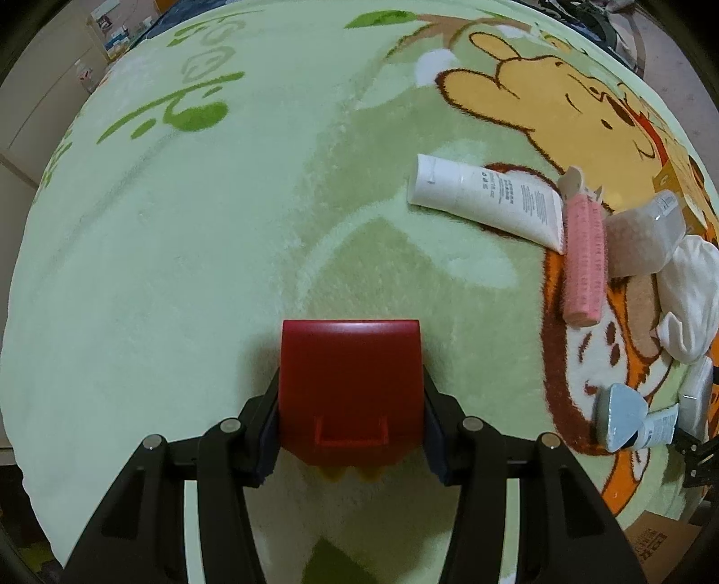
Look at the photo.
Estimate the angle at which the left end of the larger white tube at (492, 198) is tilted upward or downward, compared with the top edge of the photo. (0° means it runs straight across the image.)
up by 18 deg
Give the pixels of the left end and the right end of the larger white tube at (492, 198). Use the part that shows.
(410, 176) and (570, 229)
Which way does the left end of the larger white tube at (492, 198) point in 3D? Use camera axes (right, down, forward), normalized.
x=-0.99, y=-0.16, z=-0.05
